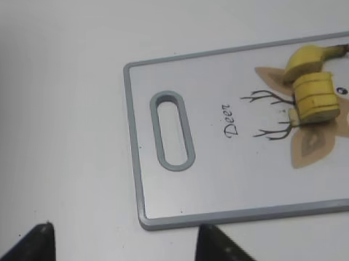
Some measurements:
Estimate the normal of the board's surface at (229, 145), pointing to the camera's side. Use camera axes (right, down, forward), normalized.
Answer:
[0.04, -0.58, -0.81]
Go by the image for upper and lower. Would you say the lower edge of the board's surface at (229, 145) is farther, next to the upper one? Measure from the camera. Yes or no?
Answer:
no
